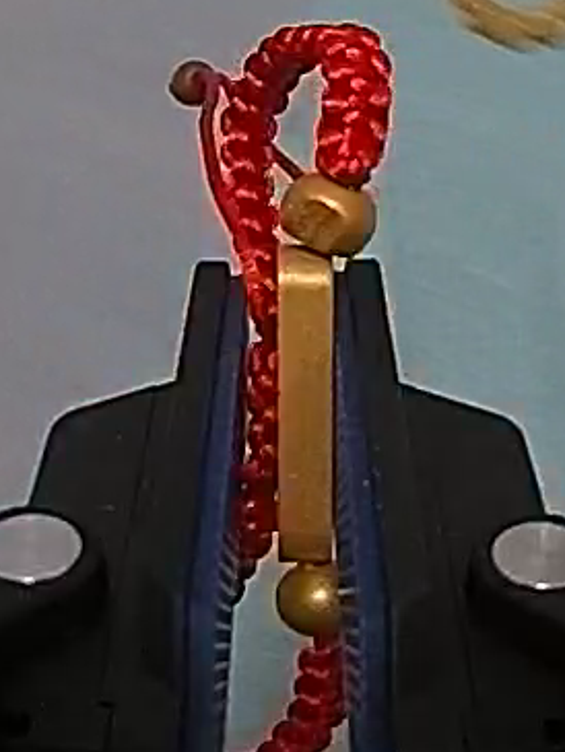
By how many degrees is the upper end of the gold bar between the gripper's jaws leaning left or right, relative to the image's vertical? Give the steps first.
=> Ends: upper (305, 244); lower (304, 563)
Result: 0°
